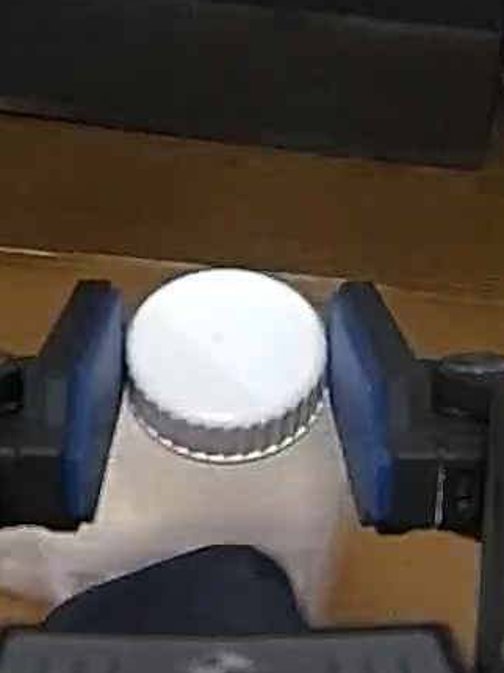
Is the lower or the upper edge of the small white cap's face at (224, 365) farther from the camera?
The upper edge.

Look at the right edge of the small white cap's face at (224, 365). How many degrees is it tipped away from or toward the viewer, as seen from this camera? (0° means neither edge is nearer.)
Away from the viewer by 2 degrees.

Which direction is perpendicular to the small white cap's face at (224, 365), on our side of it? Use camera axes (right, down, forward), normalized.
x=0.05, y=-0.51, z=-0.86

